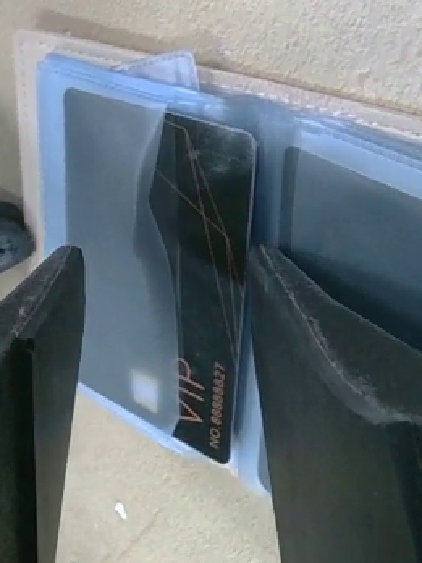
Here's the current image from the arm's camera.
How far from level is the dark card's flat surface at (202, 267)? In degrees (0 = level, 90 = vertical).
2°.
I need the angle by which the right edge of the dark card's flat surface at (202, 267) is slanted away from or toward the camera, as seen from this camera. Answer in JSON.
{"direction": "toward", "degrees": 42}
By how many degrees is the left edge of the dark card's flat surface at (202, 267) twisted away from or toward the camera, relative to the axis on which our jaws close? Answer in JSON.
{"direction": "away", "degrees": 41}
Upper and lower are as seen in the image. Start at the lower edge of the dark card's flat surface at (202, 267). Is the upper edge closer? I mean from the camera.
Yes.
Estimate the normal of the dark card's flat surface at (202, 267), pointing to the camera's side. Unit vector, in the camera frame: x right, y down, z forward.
(-0.62, 0.35, -0.70)
